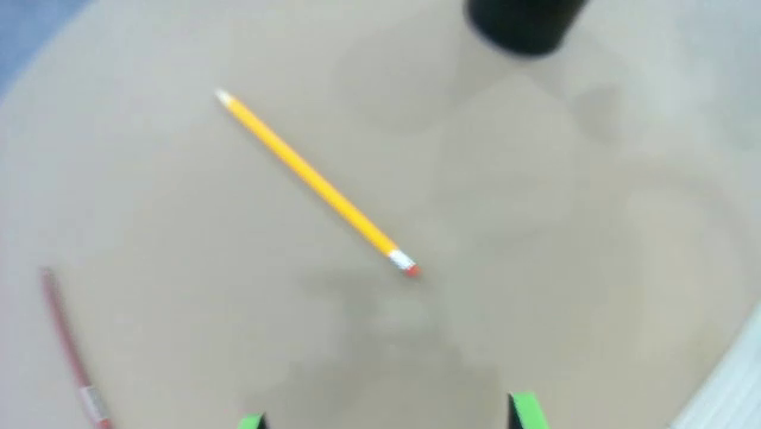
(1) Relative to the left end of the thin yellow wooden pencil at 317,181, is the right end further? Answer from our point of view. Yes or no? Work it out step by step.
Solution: Ends: right 415,274; left 216,90
Axis, left to right (right, down, forward): x=0.72, y=0.68, z=-0.15
Result: No.
